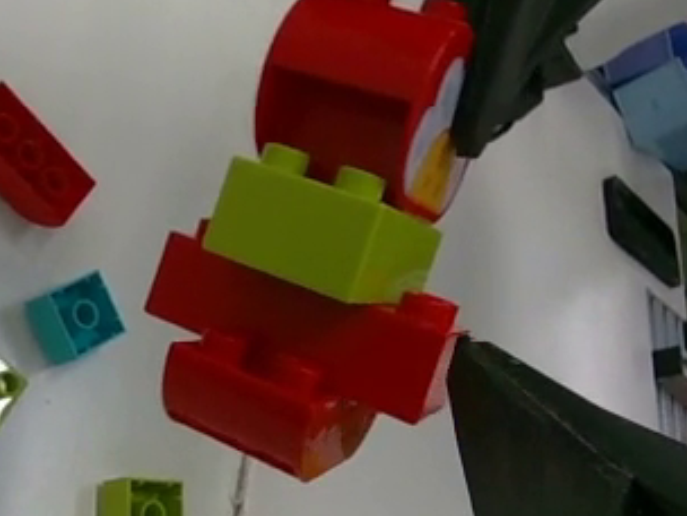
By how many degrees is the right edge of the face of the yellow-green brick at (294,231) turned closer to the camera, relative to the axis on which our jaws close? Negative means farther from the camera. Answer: 21
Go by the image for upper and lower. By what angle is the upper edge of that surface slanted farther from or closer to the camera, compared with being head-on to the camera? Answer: farther by 4 degrees
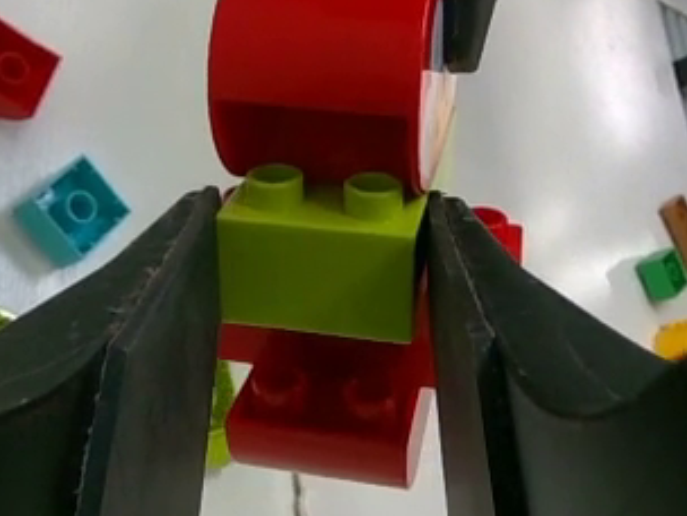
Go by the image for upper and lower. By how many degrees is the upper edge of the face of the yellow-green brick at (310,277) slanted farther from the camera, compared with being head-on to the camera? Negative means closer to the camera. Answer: -38
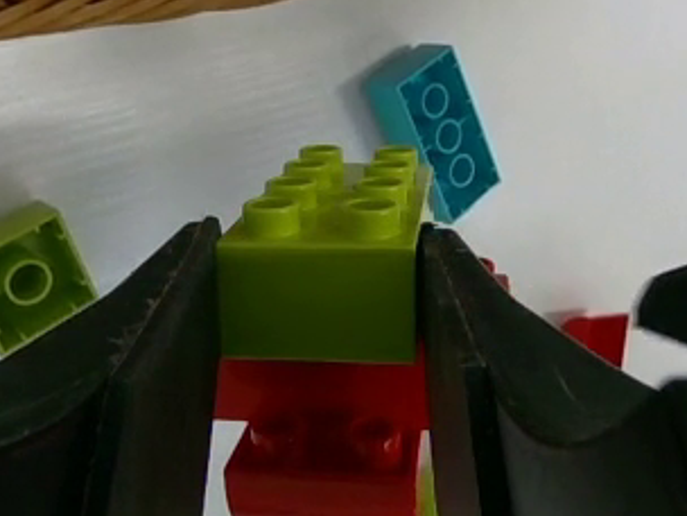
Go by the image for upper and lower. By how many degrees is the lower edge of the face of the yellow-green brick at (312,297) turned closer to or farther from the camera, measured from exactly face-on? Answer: farther by 16 degrees
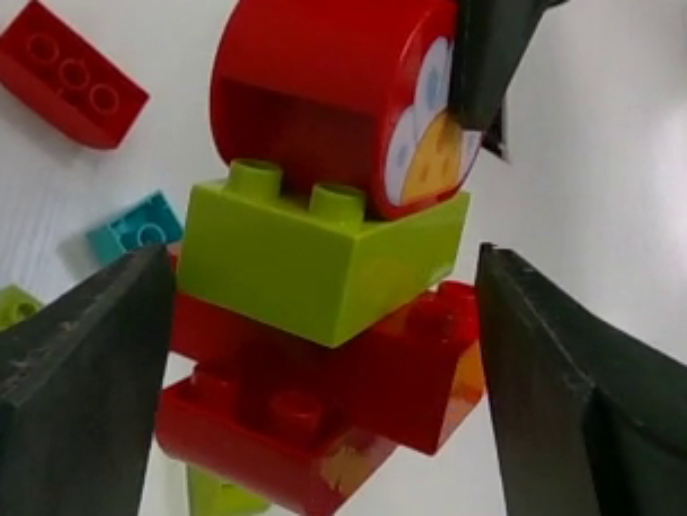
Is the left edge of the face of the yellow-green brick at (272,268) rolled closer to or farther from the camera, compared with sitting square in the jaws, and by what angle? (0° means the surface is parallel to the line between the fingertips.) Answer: farther by 22 degrees
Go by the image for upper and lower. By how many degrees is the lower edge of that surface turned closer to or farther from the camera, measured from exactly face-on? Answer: farther by 14 degrees
